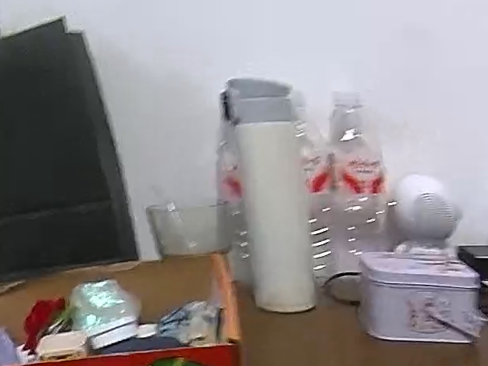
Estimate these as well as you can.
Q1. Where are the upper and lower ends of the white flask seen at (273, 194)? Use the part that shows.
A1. (252, 77) and (286, 313)

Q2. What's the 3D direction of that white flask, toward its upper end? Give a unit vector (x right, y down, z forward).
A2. x=-0.11, y=-0.99, z=-0.10

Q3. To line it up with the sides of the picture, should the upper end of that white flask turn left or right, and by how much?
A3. turn it 8 deg right

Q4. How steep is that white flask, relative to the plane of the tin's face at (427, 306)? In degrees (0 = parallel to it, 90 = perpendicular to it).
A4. 4 deg

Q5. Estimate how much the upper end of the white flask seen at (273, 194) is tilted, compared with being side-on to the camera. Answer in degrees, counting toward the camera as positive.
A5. 7

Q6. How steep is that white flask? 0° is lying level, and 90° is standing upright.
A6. 89 deg

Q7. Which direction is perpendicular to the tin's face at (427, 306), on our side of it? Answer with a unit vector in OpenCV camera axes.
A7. x=0.00, y=0.03, z=-1.00

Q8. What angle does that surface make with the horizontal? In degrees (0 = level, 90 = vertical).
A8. 86 deg

